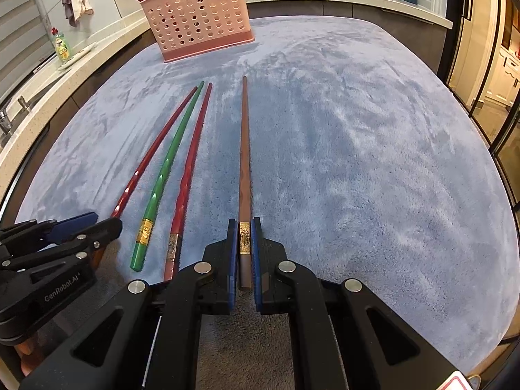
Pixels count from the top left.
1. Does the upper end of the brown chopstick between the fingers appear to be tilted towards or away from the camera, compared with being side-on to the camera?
Away
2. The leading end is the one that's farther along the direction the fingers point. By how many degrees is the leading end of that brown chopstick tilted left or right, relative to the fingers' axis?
0°
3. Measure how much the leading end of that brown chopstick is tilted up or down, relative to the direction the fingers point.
Up by 34°
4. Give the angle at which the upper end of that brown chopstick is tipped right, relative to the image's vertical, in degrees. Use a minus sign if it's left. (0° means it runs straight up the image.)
0
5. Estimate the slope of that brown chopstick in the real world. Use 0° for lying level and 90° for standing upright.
5°
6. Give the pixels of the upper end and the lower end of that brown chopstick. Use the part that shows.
<244, 76> and <245, 290>
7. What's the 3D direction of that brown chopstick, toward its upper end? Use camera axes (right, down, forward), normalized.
x=-0.05, y=-0.81, z=0.58
